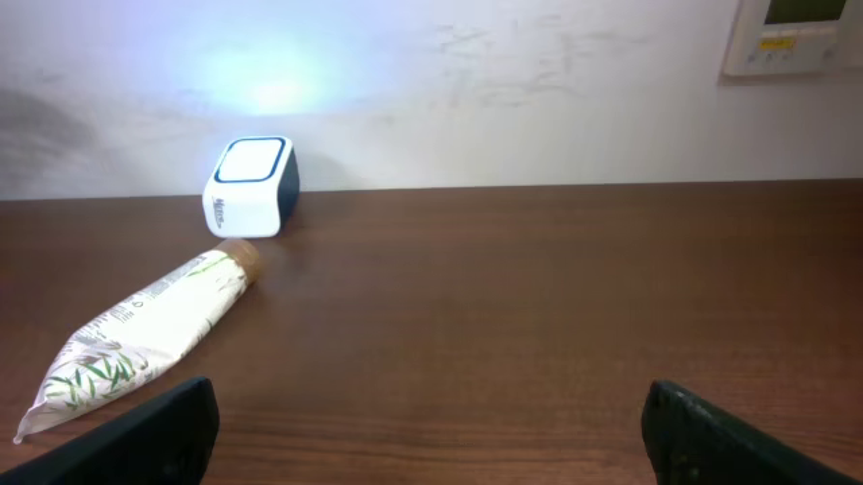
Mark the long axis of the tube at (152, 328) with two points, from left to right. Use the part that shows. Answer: (10, 439) and (254, 247)
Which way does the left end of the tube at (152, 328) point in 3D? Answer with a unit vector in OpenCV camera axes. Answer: [-0.33, 0.50, -0.80]
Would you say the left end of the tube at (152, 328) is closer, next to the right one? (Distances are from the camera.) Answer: Yes
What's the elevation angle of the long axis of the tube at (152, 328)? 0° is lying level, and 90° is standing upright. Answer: 2 degrees
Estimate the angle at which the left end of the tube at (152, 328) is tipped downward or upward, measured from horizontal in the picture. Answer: 38 degrees downward
